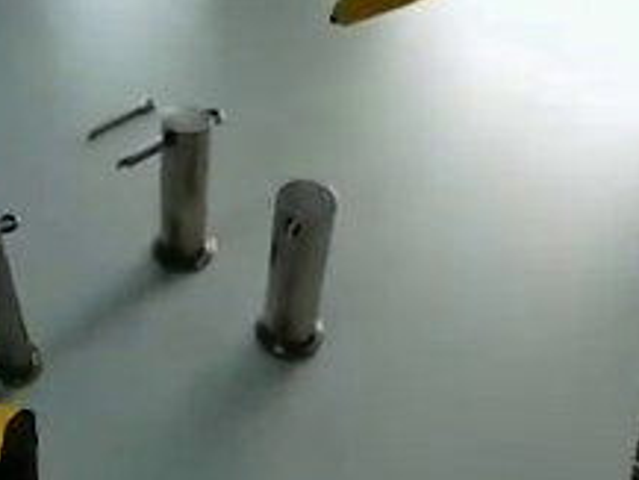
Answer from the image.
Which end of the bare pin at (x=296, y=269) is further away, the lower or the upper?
Lower
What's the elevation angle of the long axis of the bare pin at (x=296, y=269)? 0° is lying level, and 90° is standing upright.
89 degrees
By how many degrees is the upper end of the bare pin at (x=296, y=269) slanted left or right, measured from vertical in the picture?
Right by 8 degrees
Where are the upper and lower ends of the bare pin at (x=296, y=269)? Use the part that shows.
(x=308, y=180) and (x=285, y=357)
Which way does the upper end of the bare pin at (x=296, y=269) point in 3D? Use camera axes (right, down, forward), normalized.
[0.13, -0.77, -0.62]
